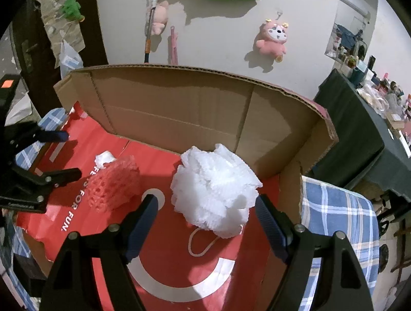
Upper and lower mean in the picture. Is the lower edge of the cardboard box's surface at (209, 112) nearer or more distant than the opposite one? More distant
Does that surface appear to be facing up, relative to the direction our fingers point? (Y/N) N
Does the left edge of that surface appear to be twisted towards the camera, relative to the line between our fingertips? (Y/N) N
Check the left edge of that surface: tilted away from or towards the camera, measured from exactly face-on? Away from the camera
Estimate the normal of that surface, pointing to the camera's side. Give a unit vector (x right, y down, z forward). [-0.32, 0.76, -0.57]
